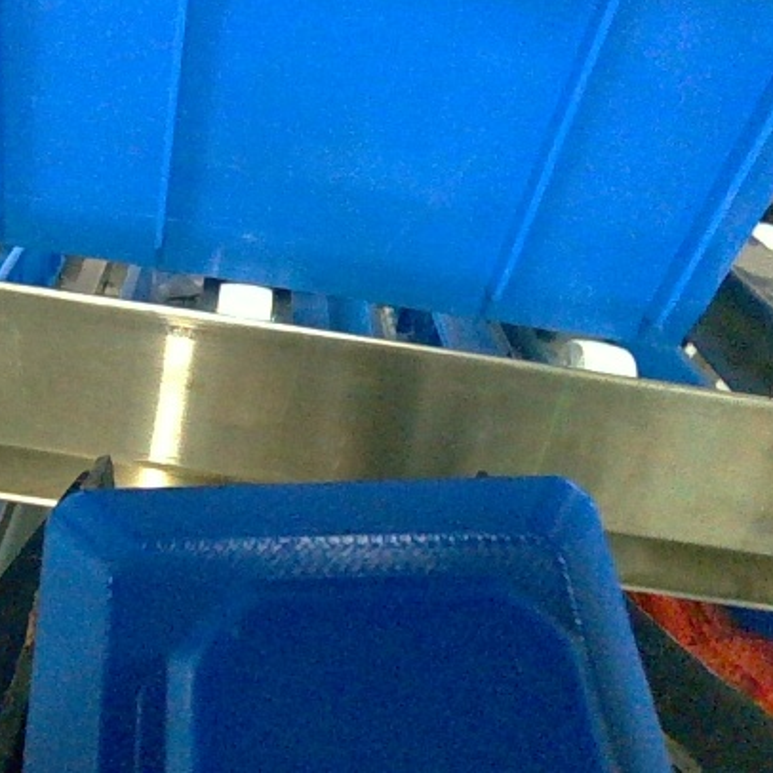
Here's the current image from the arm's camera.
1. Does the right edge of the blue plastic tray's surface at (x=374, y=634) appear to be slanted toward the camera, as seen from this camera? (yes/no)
no
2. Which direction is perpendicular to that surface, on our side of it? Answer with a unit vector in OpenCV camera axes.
x=0.22, y=-0.41, z=-0.88
